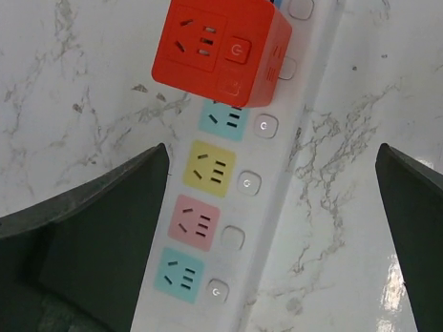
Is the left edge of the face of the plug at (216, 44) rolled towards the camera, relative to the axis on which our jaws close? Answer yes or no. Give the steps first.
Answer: Normal (right, down, forward): [-0.33, 0.15, -0.93]
Line between the fingertips: [0.99, 0.00, -0.14]
Result: No.
